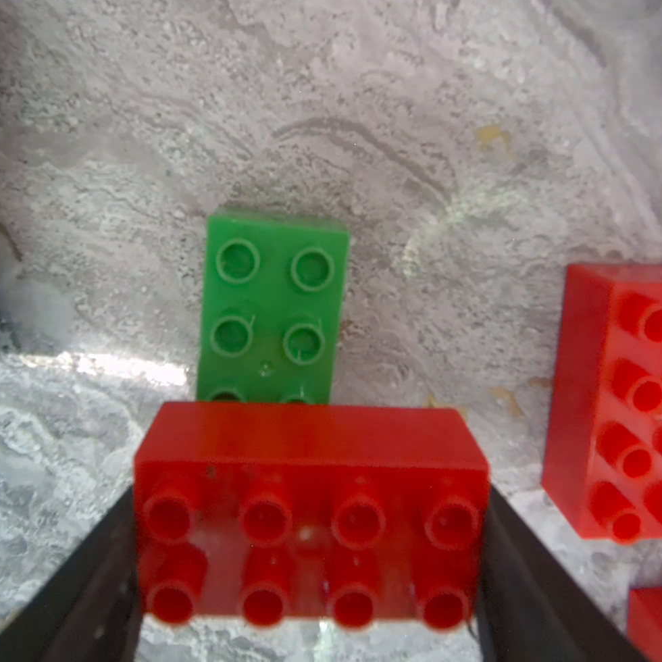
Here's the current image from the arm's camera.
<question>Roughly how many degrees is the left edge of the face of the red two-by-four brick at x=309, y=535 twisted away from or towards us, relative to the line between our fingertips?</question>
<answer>0 degrees</answer>
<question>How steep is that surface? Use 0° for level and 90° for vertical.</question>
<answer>3 degrees</answer>
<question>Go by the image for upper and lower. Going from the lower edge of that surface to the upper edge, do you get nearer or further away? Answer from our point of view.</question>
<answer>nearer</answer>
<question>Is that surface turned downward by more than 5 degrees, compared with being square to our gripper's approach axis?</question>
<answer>no</answer>
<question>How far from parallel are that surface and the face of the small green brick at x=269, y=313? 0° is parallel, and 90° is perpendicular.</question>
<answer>3 degrees</answer>
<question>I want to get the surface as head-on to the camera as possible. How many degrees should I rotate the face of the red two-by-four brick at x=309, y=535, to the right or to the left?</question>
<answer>0 degrees</answer>
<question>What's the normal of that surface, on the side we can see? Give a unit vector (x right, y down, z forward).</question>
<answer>x=0.04, y=0.32, z=-0.95</answer>
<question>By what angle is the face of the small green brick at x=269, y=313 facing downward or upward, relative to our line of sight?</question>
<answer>18 degrees downward</answer>
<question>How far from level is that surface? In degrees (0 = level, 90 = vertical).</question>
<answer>1 degree</answer>
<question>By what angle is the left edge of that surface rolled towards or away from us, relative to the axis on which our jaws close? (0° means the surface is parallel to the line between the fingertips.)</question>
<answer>3 degrees towards us</answer>
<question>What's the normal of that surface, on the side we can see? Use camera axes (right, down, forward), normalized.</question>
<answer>x=0.10, y=0.34, z=-0.93</answer>
